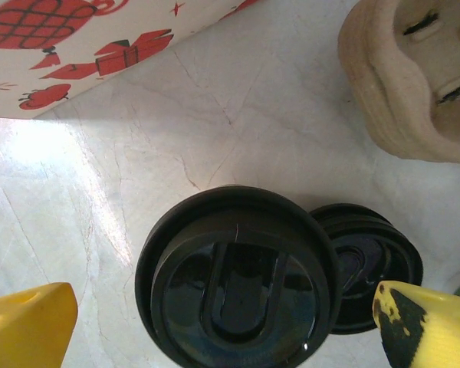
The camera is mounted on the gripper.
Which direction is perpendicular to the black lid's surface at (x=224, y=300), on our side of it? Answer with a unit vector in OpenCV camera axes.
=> [-0.04, 0.20, -0.98]
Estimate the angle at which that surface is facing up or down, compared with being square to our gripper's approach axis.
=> up by 15 deg
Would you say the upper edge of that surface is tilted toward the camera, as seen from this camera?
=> yes
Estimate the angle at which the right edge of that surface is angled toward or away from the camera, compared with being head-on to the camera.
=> toward by 4 deg
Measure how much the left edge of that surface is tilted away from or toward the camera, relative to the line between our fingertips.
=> away by 4 deg
